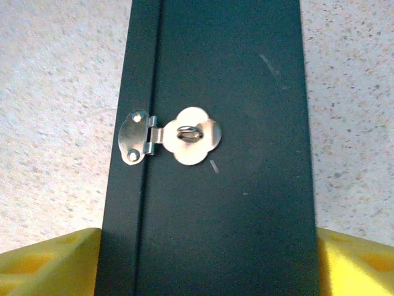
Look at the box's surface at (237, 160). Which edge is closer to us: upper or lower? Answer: lower
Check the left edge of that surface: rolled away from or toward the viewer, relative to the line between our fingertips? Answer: away
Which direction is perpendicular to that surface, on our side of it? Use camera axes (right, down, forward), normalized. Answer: (-0.22, -0.23, -0.95)
